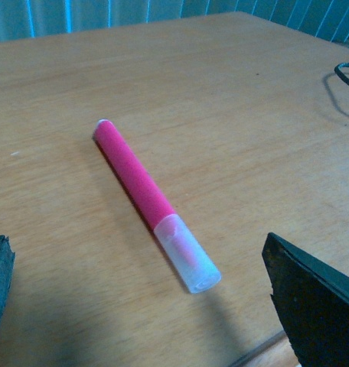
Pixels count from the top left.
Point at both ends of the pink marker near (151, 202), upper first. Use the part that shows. (97, 122) and (208, 289)
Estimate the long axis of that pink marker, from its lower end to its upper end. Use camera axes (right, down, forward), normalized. (-0.50, -0.65, 0.57)
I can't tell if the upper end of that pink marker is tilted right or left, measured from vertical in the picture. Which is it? Left
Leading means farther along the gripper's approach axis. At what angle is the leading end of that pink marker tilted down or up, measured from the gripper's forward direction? 14 degrees up
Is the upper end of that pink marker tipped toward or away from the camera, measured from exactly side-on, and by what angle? 39 degrees away
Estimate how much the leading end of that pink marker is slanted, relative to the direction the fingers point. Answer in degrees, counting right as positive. -22
